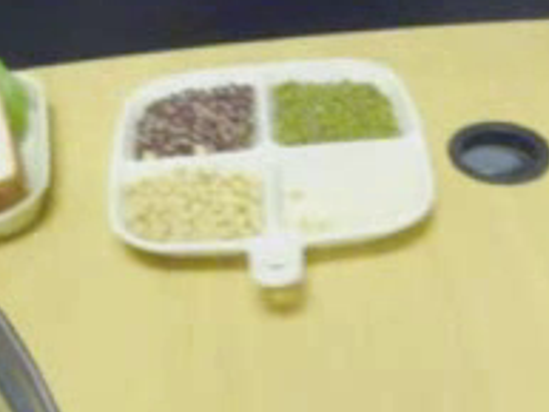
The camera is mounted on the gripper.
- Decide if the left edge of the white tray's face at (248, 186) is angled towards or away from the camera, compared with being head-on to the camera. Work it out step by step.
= Normal (right, down, forward): x=-0.11, y=-0.75, z=-0.65
Result: away from the camera
